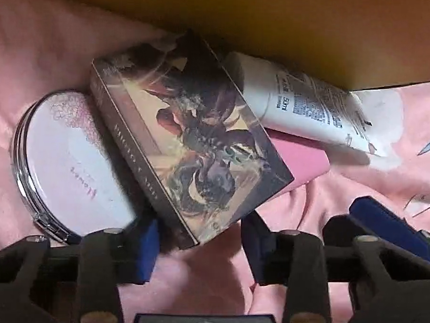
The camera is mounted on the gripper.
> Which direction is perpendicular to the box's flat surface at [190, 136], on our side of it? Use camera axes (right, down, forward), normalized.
[0.42, -0.35, -0.84]
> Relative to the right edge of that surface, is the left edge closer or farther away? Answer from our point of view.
closer
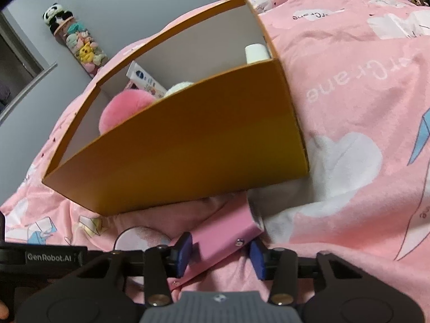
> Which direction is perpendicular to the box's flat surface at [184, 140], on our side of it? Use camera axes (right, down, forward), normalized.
[-0.06, 0.80, -0.60]
